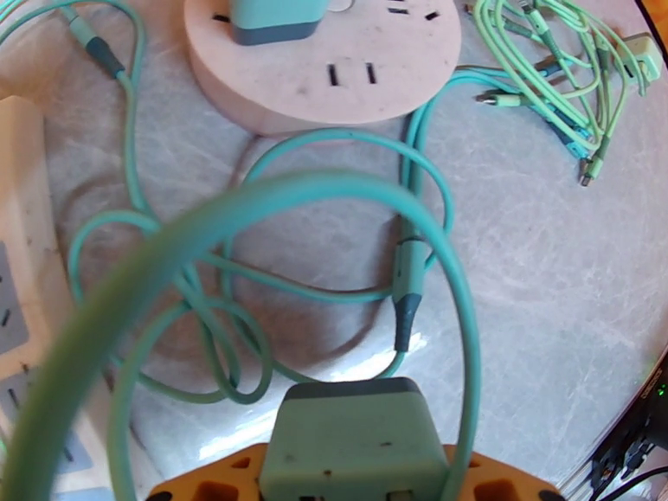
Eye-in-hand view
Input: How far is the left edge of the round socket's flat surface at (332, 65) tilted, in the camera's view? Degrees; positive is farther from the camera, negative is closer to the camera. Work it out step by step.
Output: Normal (right, down, forward): [0.25, 0.04, -0.97]
Result: -16
